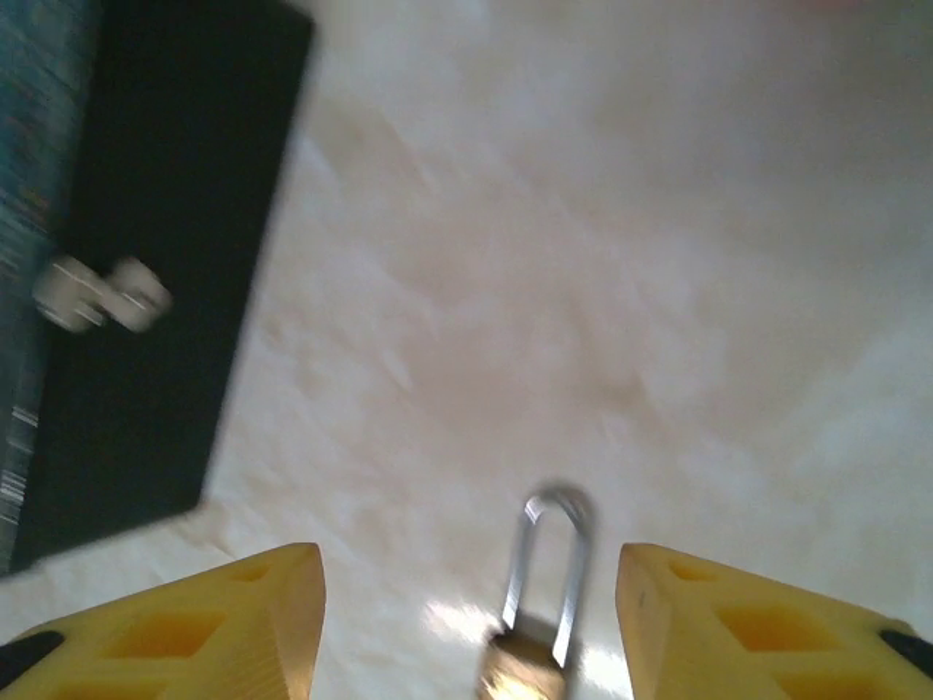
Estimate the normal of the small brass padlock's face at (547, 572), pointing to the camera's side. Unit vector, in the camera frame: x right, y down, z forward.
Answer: (-0.49, 0.04, -0.87)
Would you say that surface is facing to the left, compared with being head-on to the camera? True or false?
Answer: true
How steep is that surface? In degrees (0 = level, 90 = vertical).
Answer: 0°
